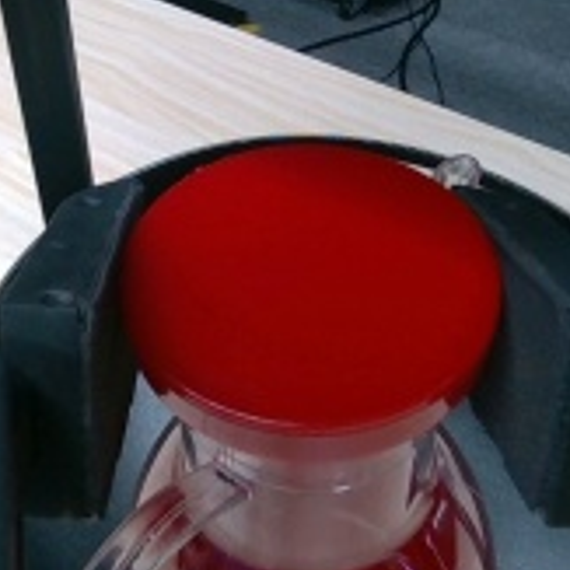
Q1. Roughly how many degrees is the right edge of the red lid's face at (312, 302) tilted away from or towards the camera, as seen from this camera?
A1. away by 5 degrees

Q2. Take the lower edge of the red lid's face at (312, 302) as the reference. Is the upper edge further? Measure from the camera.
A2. yes

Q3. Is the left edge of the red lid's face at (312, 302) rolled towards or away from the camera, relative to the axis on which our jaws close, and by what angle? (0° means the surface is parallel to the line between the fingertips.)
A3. away by 1 degree

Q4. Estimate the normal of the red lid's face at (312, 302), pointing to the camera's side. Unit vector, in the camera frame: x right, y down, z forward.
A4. (0.04, -0.62, -0.78)

